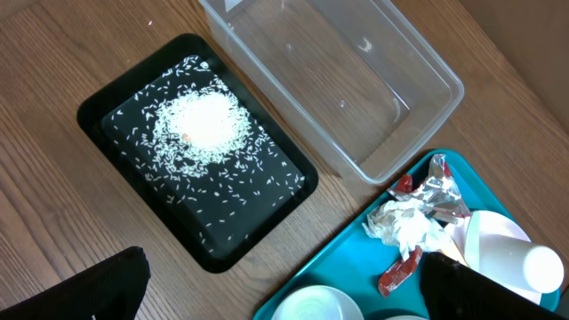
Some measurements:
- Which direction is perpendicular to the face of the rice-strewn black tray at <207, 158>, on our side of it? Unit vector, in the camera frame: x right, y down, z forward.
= (0.15, -0.13, -0.98)
